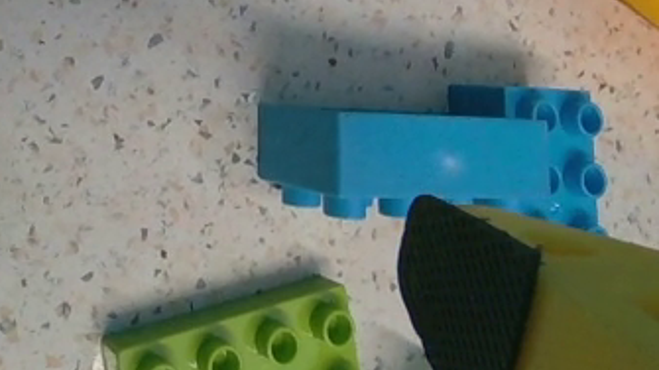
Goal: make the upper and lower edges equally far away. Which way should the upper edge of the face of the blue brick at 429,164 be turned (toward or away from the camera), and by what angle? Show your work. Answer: Normal (right, down, forward): x=0.61, y=0.10, z=-0.78
Result: Turn it away from the camera by 5 deg.
